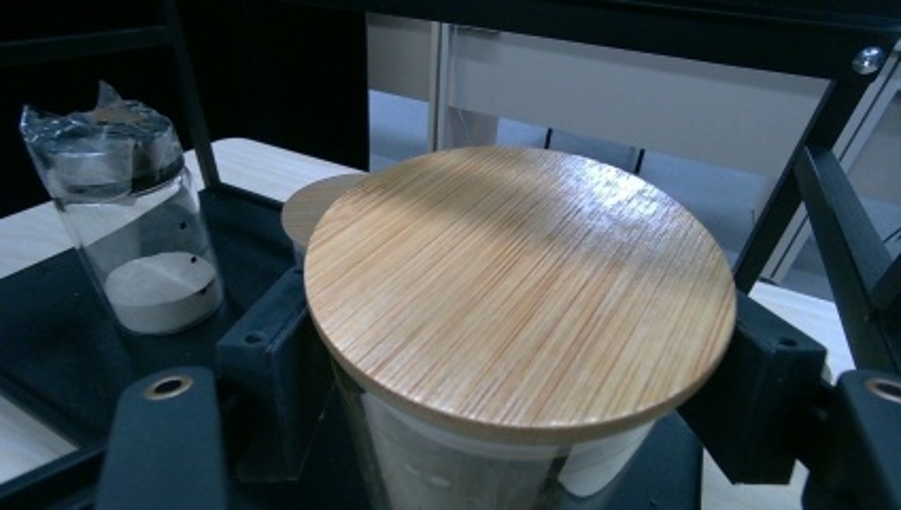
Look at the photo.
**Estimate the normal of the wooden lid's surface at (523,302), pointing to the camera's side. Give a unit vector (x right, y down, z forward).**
[0.01, -0.74, -0.67]

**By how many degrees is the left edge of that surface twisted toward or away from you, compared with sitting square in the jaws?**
0 deg

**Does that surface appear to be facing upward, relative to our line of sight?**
yes

